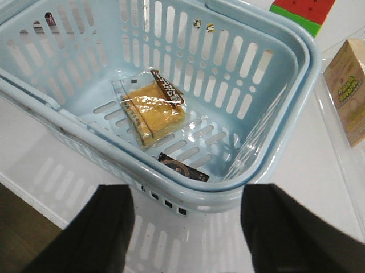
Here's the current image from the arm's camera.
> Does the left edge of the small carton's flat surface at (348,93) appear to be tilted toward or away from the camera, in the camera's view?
away from the camera
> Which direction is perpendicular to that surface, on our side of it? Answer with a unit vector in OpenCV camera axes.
[-1.00, -0.02, -0.09]
